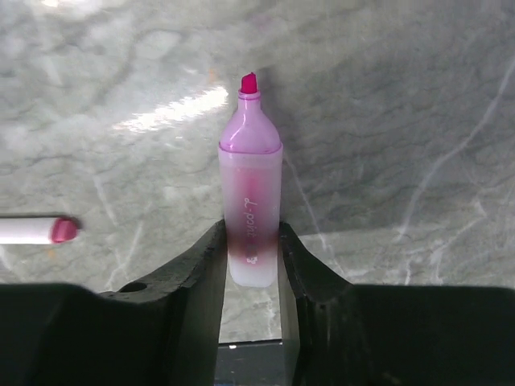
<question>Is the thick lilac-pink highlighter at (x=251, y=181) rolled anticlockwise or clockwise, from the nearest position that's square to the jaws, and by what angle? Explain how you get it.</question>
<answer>Ends: upper (x=246, y=73); lower (x=255, y=287)
Axis, lower to upper (right, down, forward): x=-0.02, y=-0.82, z=-0.57
Fingers: x=0.02, y=-0.77, z=0.64
Result: 0 degrees</answer>
